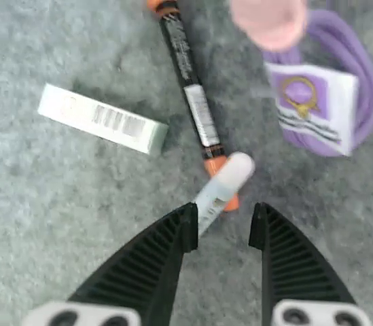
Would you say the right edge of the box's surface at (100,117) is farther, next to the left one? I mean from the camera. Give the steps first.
Normal (right, down, forward): (-0.26, 0.00, -0.97)
Result: Nope
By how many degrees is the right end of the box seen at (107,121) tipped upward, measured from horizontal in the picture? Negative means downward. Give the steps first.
Ends: right (164,142); left (40,97)
Result: -20
